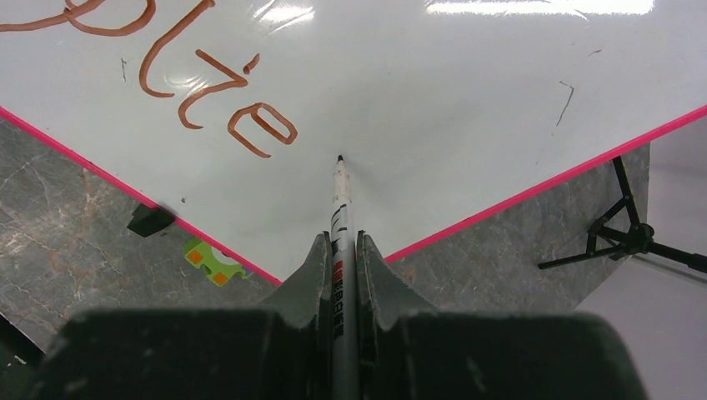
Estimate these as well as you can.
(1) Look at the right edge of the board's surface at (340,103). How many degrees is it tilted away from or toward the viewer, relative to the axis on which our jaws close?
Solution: Toward by 2 degrees
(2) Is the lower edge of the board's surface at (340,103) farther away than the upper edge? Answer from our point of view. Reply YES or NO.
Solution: YES
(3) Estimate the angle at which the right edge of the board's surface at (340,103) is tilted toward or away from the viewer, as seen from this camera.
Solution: Toward by 4 degrees
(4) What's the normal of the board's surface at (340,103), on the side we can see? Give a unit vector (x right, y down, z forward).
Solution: x=-0.04, y=0.70, z=-0.72
